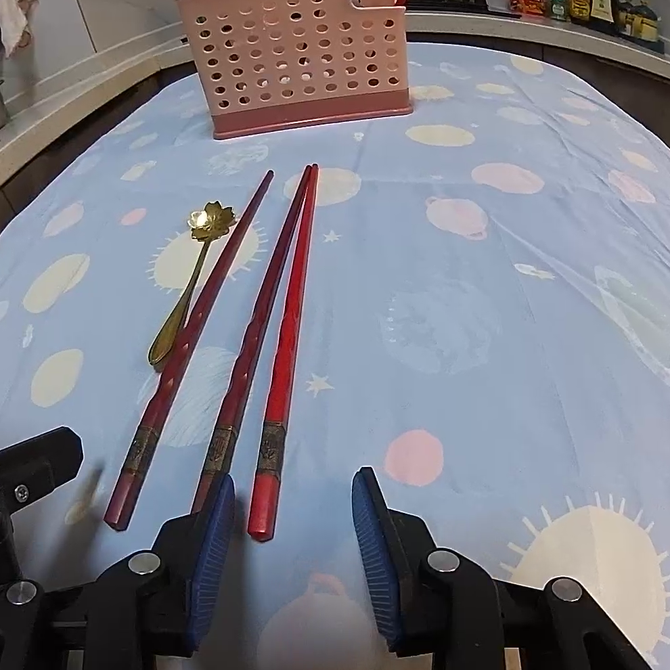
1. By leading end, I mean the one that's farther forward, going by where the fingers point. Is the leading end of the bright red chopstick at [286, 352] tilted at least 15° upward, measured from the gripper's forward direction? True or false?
true
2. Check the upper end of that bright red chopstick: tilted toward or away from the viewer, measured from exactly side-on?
away
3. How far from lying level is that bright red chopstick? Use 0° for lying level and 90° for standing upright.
1°
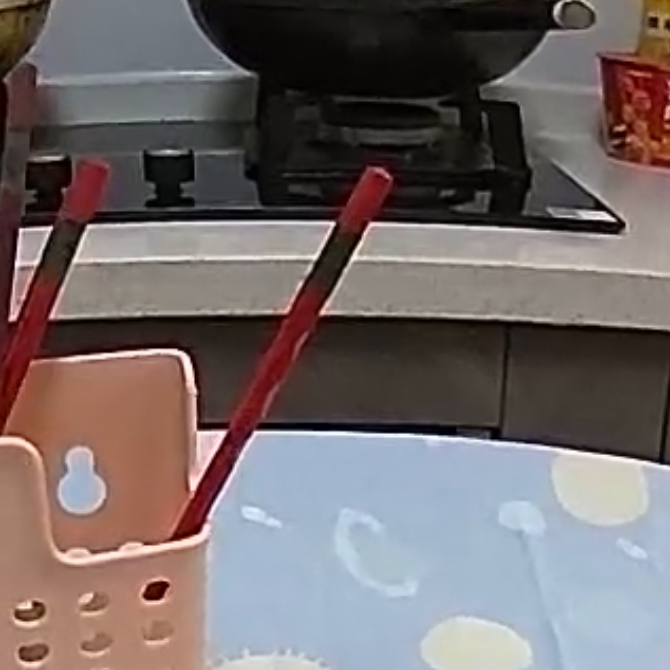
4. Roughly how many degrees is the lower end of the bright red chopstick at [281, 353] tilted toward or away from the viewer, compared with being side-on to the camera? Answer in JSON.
{"direction": "away", "degrees": 5}
